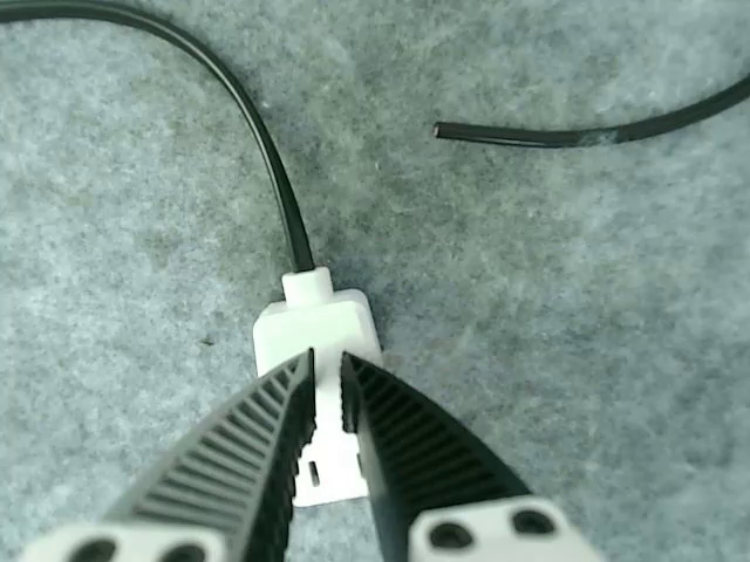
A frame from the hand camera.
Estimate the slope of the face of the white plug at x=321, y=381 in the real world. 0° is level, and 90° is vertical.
7 degrees
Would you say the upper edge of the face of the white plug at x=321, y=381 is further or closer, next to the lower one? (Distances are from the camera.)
closer
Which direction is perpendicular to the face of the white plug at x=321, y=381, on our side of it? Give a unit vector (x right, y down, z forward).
x=-0.03, y=0.11, z=-0.99
